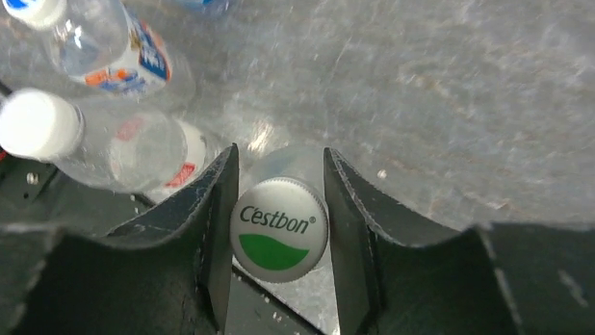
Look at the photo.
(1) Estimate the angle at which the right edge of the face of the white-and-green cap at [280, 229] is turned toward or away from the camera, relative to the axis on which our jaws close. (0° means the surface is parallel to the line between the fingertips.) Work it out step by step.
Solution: Normal (right, down, forward): (-0.03, 0.05, -1.00)
Line between the fingertips: (1.00, -0.01, 0.03)
Result: 3° toward
